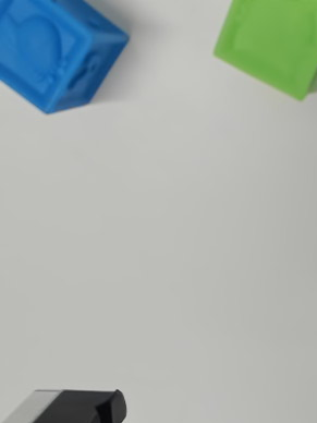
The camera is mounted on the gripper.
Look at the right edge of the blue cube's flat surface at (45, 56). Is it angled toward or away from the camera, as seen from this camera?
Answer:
toward
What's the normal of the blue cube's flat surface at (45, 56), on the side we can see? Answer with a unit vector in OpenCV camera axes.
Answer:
(-0.27, 0.32, -0.91)
